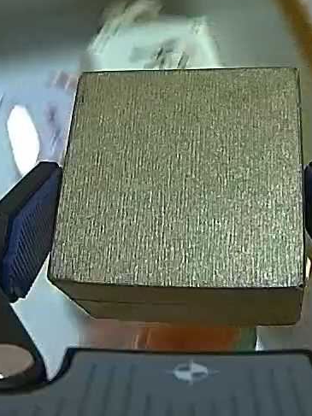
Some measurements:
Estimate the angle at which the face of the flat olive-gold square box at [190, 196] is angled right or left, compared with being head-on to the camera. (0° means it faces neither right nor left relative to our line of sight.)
7° left.

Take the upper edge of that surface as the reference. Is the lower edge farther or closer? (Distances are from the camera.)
Closer.

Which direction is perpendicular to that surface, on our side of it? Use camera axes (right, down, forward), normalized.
(-0.15, -0.43, -0.89)

